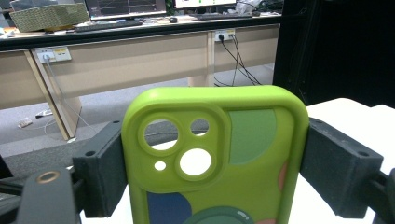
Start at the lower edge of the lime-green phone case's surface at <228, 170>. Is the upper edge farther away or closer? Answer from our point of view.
Closer.
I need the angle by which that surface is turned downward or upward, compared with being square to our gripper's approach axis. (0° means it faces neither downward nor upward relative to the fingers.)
1 degree upward.
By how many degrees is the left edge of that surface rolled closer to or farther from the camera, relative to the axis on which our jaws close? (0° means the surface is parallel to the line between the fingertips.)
6 degrees closer to the camera.
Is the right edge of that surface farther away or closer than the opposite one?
Farther away.
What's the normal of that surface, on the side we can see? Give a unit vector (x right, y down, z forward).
(0.10, 0.29, -0.95)
